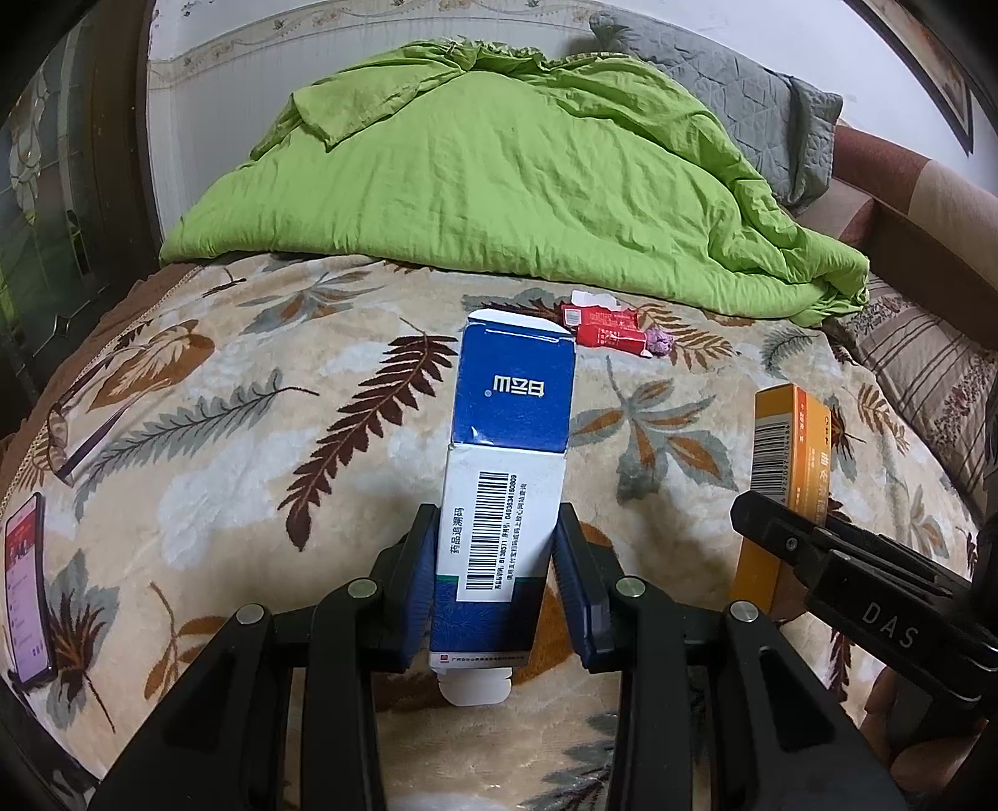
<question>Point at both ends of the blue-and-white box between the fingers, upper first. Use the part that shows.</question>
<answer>(x=521, y=312) and (x=481, y=679)</answer>
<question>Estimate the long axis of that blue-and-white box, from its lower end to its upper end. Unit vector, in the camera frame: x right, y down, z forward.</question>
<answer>[0.10, -0.99, 0.00]</answer>
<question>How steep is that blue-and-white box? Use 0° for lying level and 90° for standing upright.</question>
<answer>49 degrees</answer>
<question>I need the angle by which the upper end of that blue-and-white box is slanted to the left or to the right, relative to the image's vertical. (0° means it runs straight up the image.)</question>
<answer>right by 6 degrees</answer>
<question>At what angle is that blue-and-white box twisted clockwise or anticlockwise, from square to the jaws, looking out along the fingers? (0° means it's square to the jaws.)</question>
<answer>clockwise by 6 degrees</answer>
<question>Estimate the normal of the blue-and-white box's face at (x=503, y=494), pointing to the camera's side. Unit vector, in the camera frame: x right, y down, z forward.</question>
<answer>[0.21, 0.02, -0.98]</answer>
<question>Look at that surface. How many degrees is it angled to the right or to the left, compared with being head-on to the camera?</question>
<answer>right by 13 degrees</answer>
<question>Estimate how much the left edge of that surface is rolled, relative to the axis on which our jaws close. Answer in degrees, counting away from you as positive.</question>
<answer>-11</answer>
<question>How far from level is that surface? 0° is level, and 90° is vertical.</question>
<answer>50 degrees</answer>
